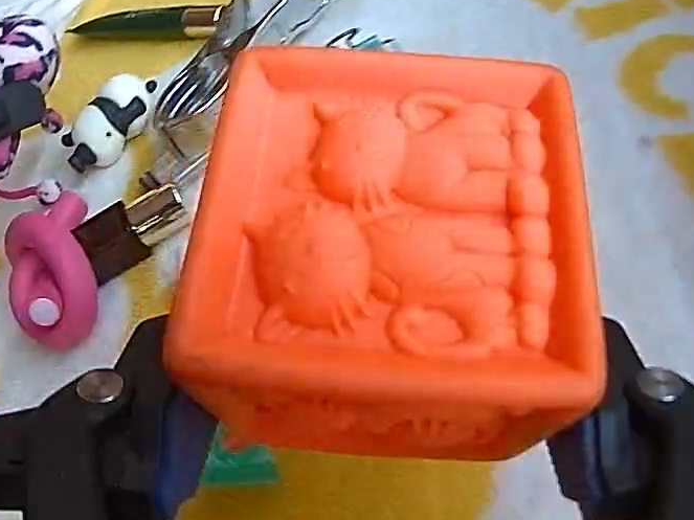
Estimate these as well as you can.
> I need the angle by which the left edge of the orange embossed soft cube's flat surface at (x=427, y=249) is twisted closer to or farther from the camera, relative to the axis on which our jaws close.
1 degree farther.
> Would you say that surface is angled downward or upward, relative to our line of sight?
Up.
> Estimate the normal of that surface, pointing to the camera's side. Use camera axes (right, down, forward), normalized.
x=-0.04, y=-0.39, z=-0.92
